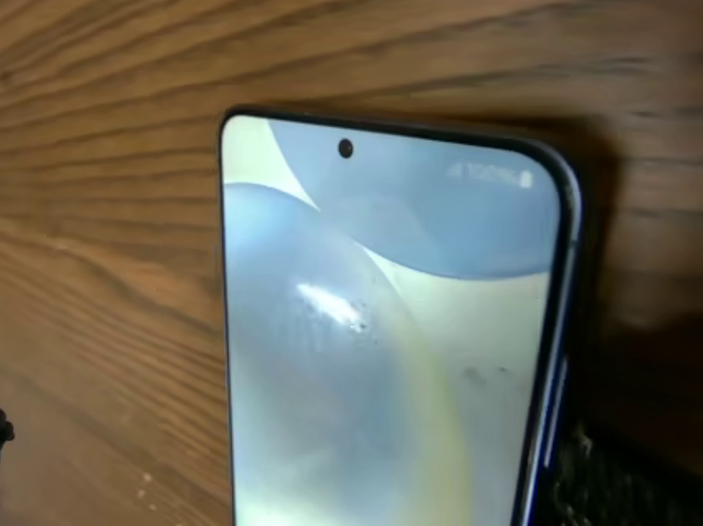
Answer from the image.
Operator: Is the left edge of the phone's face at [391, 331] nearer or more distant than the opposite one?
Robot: more distant
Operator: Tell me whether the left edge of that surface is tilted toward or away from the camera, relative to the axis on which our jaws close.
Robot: away
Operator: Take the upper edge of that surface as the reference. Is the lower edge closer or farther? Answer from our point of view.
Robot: farther
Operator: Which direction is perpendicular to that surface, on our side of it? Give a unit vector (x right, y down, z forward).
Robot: x=-0.57, y=0.28, z=-0.77
